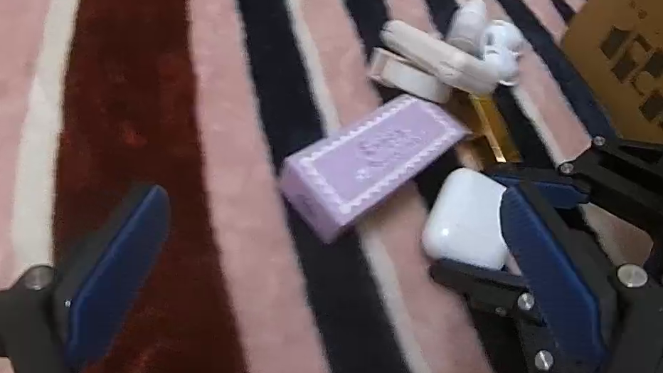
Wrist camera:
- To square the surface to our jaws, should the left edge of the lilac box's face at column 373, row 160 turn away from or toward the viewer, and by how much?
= turn it away from the viewer by 14 degrees
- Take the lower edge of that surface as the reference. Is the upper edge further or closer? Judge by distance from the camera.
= further
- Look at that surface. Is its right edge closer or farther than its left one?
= farther
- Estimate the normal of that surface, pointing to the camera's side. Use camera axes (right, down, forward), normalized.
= x=0.24, y=-0.45, z=-0.86
